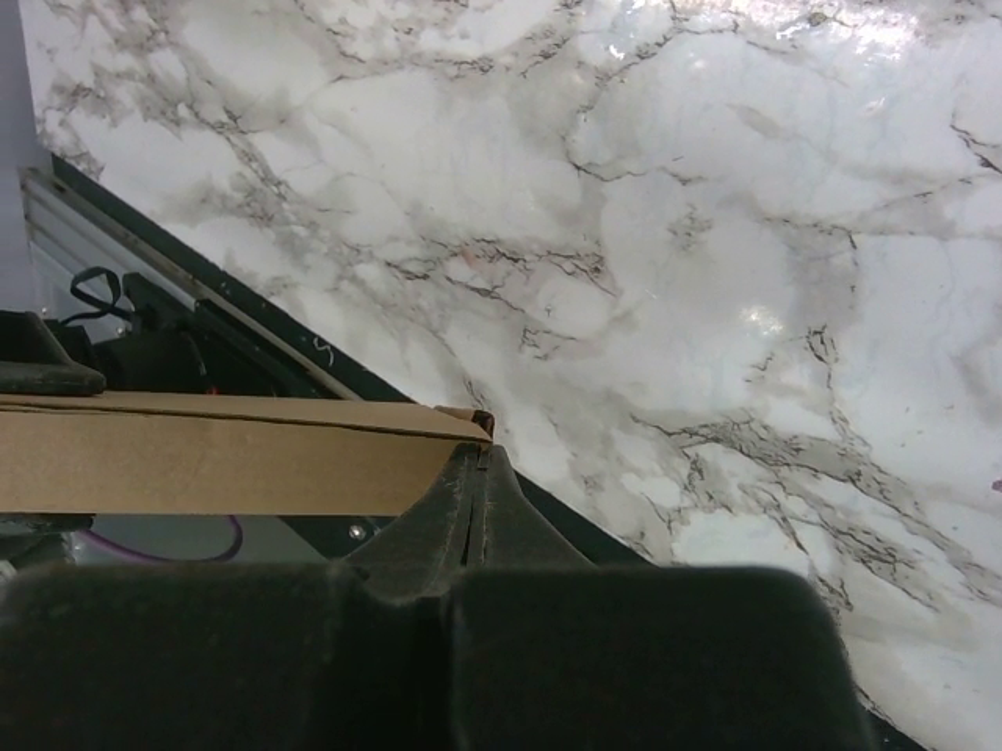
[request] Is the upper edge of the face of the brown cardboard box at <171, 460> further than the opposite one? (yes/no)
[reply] No.
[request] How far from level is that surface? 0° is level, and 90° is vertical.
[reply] 48 deg.
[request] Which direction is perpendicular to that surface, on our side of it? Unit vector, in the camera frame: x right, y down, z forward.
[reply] (0.19, 0.15, -0.97)
